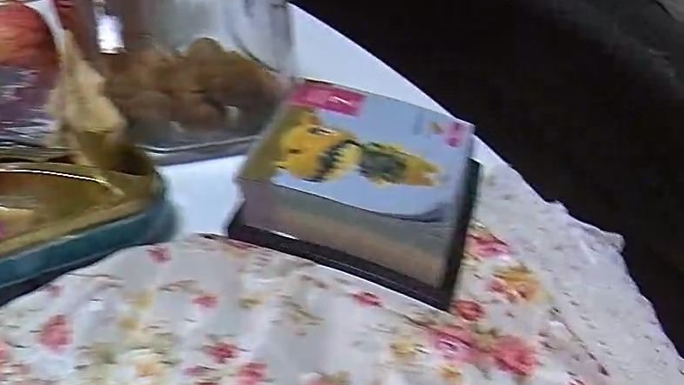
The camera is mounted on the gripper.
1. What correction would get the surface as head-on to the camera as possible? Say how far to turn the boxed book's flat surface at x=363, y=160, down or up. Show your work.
Normal (right, down, forward): x=0.07, y=-0.81, z=-0.58
Result: turn it down by 58 degrees
